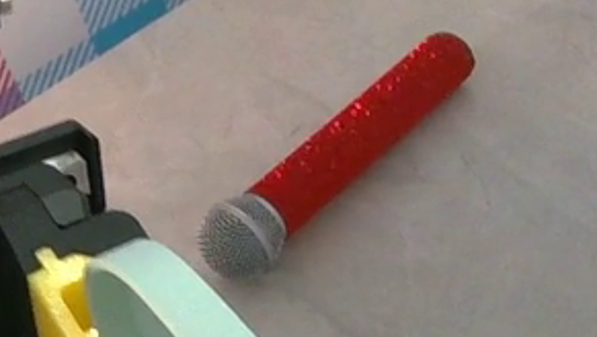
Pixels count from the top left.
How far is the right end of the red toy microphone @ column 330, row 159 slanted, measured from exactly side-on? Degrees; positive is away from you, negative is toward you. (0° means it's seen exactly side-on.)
35
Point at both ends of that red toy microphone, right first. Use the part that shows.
column 465, row 42 and column 208, row 264
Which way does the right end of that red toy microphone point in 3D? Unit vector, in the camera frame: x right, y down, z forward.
[0.64, -0.56, 0.53]
